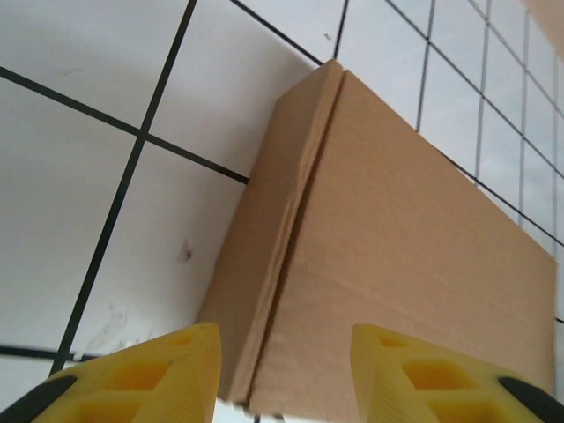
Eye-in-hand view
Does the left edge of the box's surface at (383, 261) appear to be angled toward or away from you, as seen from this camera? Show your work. Normal (right, down, forward): (0.56, -0.10, -0.82)
Result: toward me
